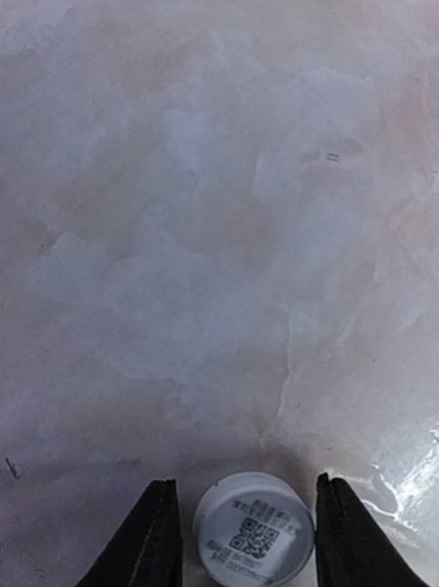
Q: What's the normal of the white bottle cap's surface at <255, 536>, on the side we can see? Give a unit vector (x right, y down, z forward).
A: [0.00, -0.17, -0.99]
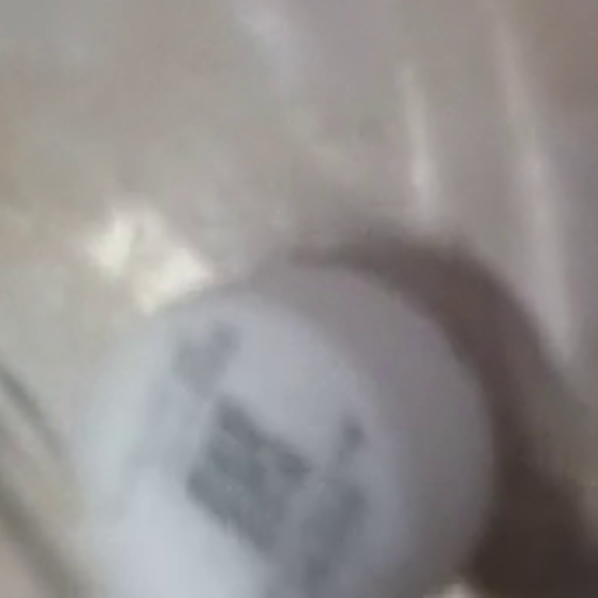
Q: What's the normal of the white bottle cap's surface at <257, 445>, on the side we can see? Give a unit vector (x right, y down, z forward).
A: [-0.53, 0.16, -0.84]
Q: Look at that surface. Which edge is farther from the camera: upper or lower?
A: Lower
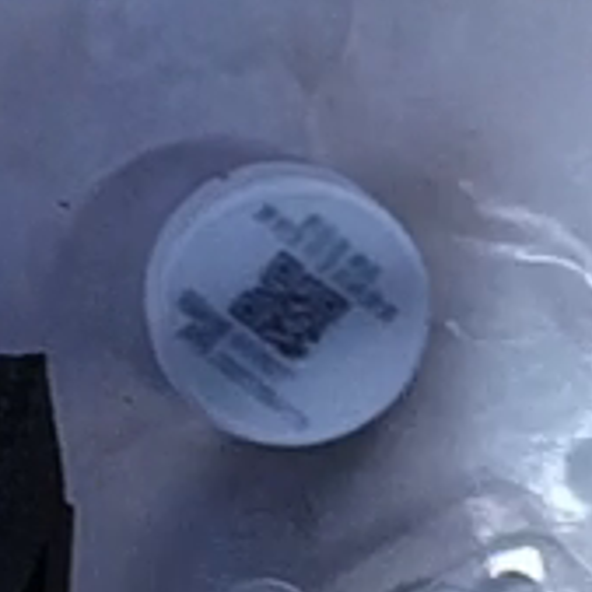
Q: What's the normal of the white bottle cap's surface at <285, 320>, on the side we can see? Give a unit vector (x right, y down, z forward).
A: [0.15, 0.21, -0.97]
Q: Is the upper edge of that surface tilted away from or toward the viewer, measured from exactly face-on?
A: Toward
